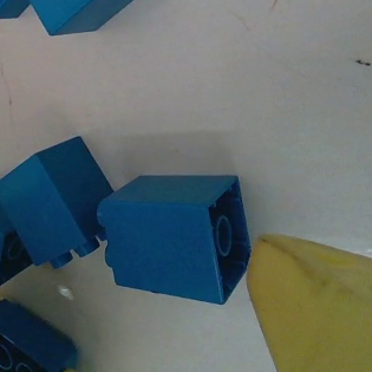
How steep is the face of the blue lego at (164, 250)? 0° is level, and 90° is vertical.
1 deg
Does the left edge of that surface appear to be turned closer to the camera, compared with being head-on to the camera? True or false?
false
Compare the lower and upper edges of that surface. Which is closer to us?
upper
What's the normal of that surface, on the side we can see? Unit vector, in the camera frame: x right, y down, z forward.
(-0.38, 0.29, -0.88)
